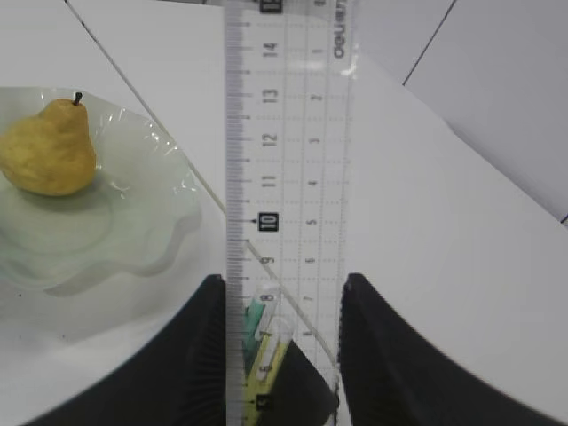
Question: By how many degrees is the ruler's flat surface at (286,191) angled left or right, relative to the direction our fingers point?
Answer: right by 1°

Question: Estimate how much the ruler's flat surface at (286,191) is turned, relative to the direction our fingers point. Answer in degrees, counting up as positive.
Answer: 14

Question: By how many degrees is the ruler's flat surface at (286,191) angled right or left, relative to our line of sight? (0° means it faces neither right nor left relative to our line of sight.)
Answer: right by 3°

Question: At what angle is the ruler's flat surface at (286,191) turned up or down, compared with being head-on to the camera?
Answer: down by 10°

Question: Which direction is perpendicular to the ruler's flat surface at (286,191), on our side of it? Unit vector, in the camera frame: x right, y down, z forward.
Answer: x=0.04, y=0.23, z=-0.97

